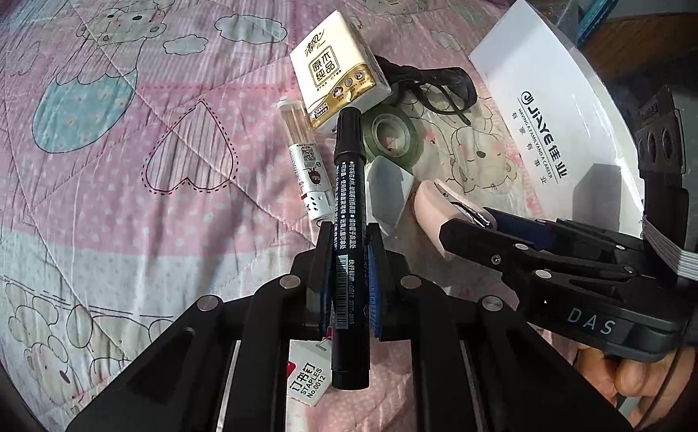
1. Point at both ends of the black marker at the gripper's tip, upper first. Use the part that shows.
<348, 107> and <351, 389>
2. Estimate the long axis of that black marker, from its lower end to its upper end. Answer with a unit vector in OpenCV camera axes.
(-0.01, -0.92, 0.38)
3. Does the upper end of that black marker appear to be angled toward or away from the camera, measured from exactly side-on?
away
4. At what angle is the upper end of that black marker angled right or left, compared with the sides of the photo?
left by 1 degree
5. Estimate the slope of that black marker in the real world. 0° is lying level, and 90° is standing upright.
6 degrees
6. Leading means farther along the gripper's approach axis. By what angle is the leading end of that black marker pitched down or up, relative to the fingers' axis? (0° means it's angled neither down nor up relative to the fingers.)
up by 40 degrees
